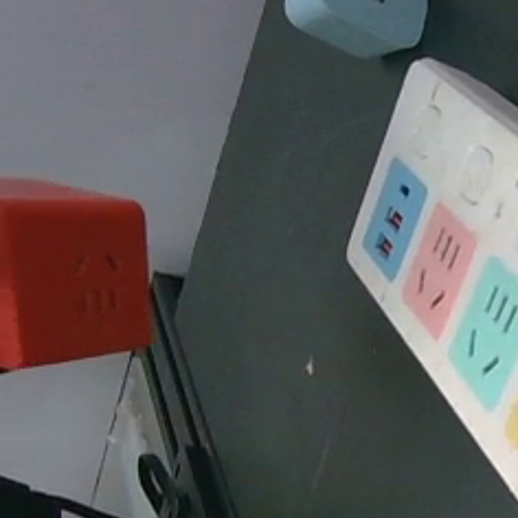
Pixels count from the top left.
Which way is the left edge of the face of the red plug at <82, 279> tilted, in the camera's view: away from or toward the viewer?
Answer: toward
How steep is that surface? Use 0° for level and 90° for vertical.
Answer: 65°
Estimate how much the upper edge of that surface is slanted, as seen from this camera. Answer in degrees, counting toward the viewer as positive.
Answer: 6
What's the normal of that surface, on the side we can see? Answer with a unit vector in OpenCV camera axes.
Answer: x=0.65, y=0.09, z=-0.76
